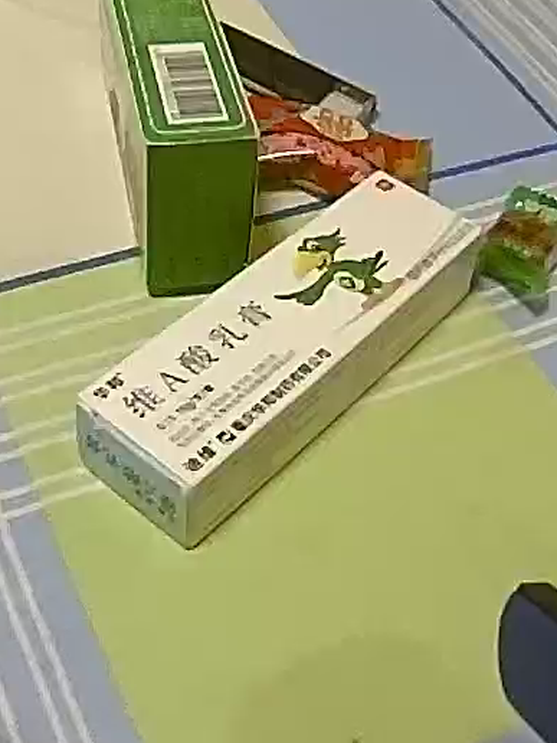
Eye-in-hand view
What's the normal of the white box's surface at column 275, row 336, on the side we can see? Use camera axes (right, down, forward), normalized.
[0.10, -0.66, -0.75]
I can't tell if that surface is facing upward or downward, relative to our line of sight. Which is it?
up
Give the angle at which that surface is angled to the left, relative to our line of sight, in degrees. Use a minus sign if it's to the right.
-8
